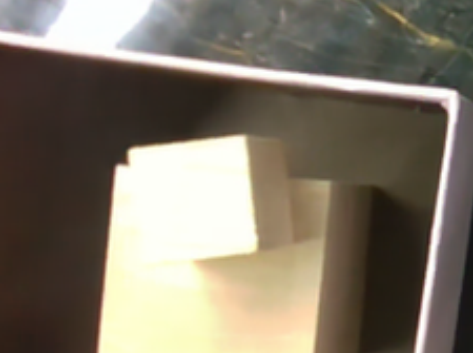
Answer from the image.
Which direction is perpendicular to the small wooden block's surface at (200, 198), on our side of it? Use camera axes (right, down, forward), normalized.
(-0.42, -0.04, -0.91)

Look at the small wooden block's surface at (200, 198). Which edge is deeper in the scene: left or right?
the left edge

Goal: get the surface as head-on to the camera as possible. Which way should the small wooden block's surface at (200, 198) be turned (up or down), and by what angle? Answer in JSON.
{"turn": "down", "degrees": 1}

